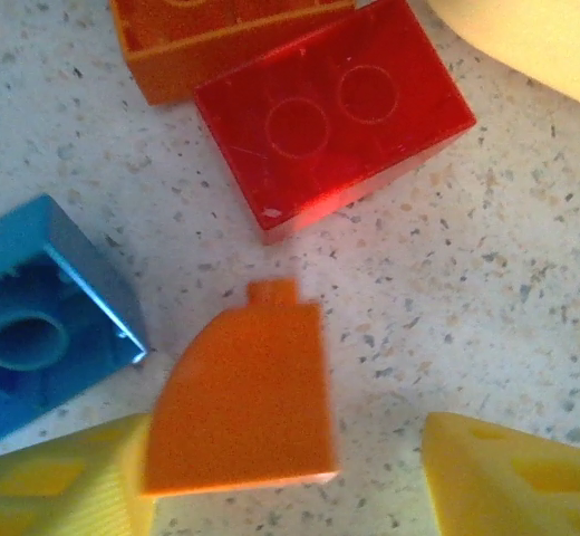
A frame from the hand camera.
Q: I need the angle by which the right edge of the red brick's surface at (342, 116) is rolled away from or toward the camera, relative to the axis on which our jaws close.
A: 1° away
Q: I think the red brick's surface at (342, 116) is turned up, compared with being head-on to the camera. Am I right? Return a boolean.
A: True
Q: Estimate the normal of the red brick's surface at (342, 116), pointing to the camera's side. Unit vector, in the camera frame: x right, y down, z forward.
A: [0.02, -0.14, -0.99]
